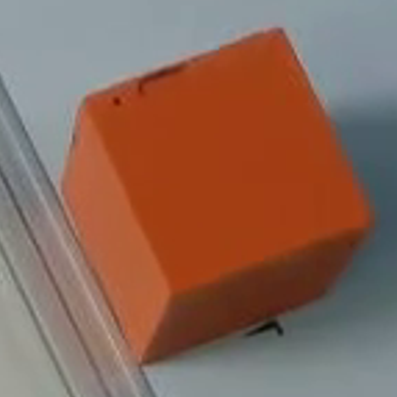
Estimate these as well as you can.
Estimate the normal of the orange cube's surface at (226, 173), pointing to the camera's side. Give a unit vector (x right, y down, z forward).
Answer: [0.10, -0.38, -0.92]
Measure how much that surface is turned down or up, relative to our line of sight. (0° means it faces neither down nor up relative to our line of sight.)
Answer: Up by 23°.
